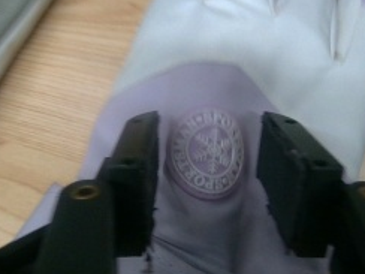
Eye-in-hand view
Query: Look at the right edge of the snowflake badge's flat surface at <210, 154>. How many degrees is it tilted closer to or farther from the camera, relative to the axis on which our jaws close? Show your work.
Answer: Normal (right, down, forward): x=-0.09, y=-0.18, z=-0.98
Line between the fingertips: x=1.00, y=0.01, z=0.02
Result: 6° closer to the camera
